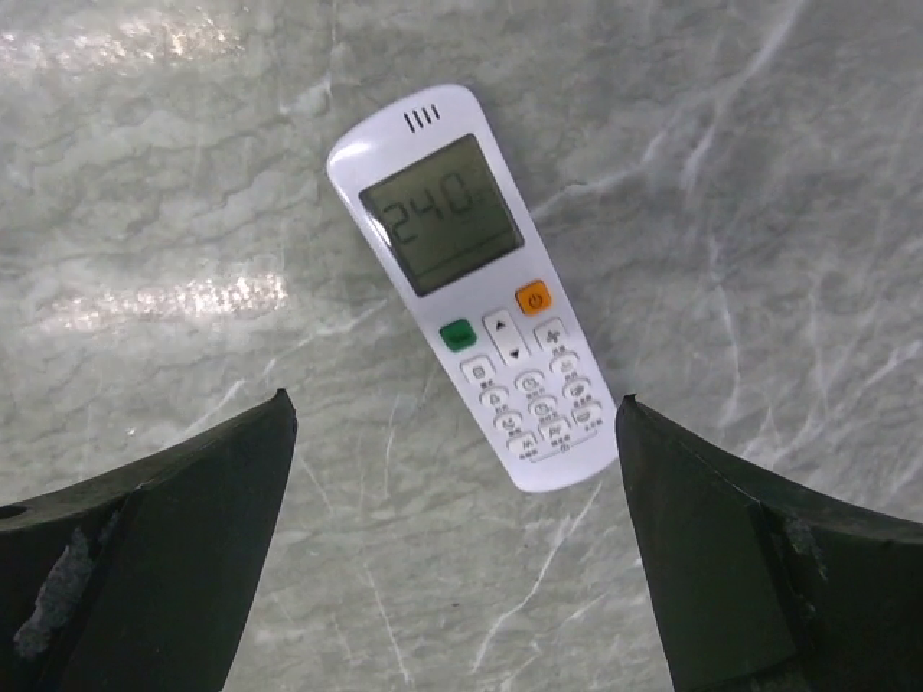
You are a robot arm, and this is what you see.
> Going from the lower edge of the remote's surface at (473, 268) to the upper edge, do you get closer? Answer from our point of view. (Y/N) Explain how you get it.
Normal (right, down, forward): (0.09, 0.44, -0.90)
Result: Y
